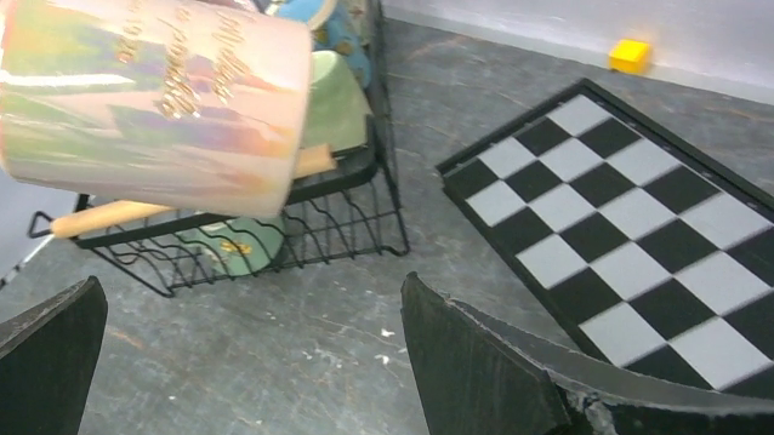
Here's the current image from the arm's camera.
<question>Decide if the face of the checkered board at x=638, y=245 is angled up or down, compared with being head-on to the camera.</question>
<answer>Up</answer>
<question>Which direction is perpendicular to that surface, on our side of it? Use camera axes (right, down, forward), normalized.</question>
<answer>[-0.25, -0.55, -0.80]</answer>
